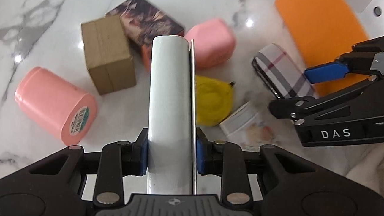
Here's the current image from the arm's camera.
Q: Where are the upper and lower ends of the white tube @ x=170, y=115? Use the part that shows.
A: x=170, y=35 and x=170, y=194
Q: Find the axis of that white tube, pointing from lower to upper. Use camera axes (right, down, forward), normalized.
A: [-0.03, -0.97, 0.26]
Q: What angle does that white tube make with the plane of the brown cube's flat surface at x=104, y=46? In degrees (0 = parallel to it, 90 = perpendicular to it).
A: 5°.
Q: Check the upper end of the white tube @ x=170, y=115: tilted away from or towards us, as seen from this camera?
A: Away.
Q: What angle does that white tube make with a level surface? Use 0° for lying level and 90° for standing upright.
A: 5°.
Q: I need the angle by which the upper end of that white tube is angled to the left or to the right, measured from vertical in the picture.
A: 0°.
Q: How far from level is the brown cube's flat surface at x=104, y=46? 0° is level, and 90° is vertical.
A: 1°.
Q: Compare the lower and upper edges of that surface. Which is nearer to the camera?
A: Lower.
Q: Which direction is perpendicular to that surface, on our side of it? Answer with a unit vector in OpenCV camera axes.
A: [0.14, -0.34, -0.93]
